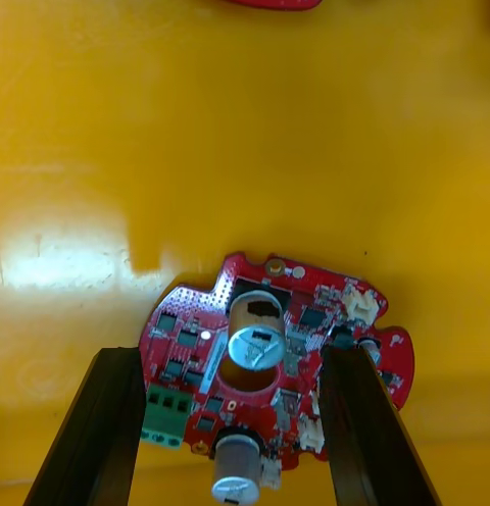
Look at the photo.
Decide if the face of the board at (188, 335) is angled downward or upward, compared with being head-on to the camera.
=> Downward.
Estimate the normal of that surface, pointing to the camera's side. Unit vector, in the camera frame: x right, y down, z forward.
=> (-0.03, 0.53, -0.85)
